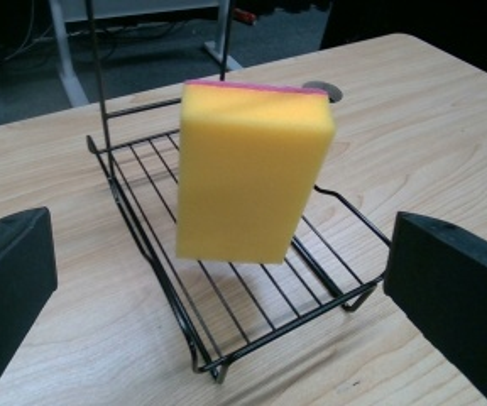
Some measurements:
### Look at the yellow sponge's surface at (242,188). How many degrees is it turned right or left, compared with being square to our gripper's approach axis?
left by 4 deg

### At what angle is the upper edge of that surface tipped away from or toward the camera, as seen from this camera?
toward by 45 deg

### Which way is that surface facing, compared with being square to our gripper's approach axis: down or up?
down

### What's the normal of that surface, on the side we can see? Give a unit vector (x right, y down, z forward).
x=0.05, y=0.73, z=-0.68

